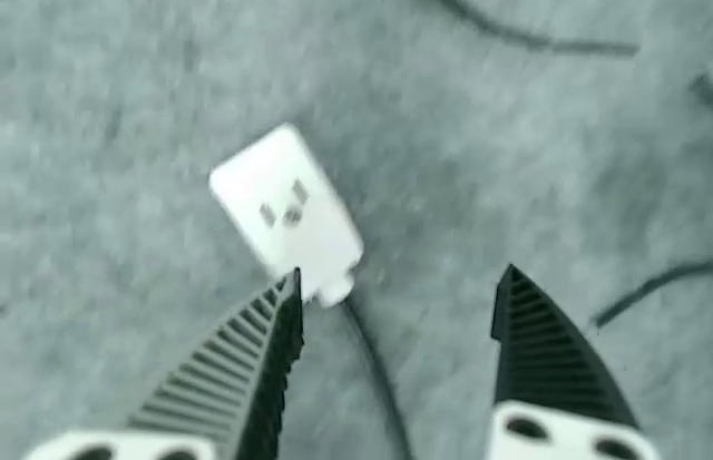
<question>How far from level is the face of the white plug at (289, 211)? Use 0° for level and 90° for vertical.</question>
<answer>6°</answer>
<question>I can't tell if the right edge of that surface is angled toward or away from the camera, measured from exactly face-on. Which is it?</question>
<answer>away</answer>
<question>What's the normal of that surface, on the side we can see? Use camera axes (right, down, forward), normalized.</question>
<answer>(0.31, 0.12, -0.94)</answer>
